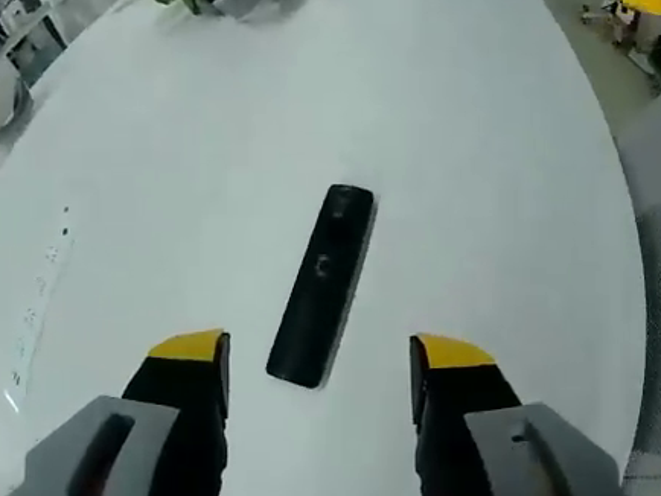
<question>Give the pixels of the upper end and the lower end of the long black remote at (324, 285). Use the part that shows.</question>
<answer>(356, 186) and (289, 381)</answer>
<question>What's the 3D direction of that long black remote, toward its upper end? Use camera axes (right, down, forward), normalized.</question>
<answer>x=0.31, y=-0.90, z=0.30</answer>
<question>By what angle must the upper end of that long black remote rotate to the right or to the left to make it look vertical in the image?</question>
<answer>Turn it 19° left</answer>
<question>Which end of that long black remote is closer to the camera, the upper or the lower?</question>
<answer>Lower</answer>
